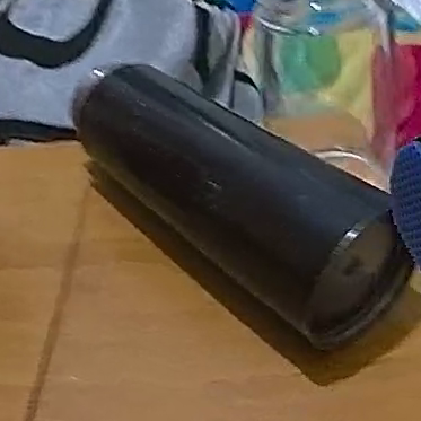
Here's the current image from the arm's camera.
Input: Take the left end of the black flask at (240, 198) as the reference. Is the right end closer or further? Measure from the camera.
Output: Closer.
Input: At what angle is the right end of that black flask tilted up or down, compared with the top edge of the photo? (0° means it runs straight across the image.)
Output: Down by 37°.
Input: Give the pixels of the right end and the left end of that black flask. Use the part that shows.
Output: (391, 308) and (90, 82)
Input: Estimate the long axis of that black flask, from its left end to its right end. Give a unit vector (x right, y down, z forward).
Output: [0.57, 0.48, -0.66]
